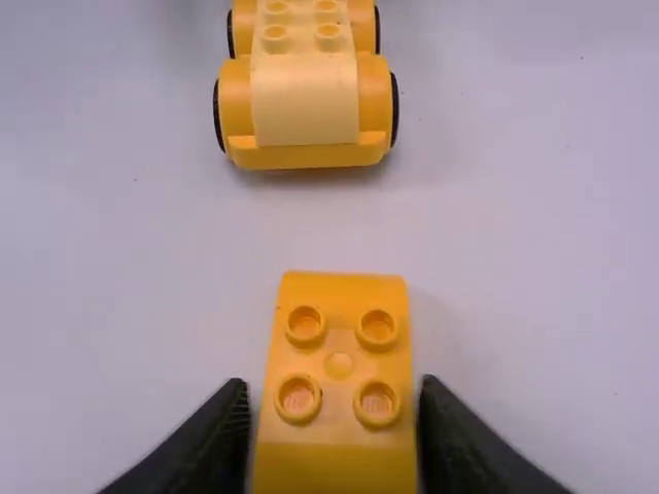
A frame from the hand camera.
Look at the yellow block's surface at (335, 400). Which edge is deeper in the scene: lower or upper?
Upper
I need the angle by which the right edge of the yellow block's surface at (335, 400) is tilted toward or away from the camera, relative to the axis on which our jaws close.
0°
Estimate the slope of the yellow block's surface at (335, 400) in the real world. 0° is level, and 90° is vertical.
4°
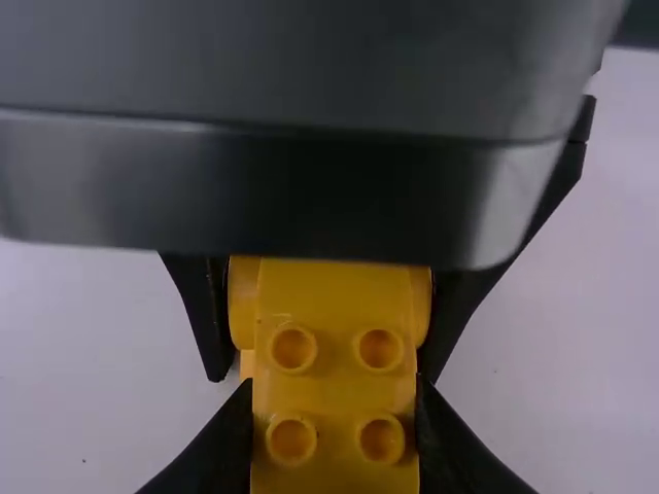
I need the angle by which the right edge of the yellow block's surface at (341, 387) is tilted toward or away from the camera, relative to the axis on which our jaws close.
3° away
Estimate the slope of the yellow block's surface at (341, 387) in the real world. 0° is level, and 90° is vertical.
2°
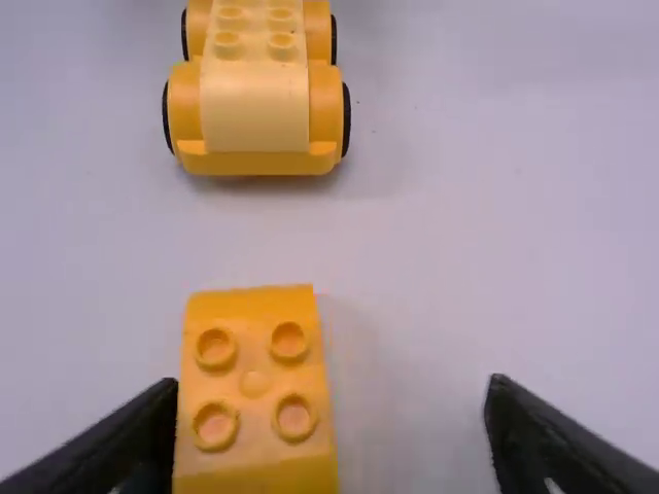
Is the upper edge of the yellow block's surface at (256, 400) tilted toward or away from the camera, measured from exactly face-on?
Away
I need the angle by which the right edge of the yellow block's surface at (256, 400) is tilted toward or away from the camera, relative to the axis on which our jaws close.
6° away
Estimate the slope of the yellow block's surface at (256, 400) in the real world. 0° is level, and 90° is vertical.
1°
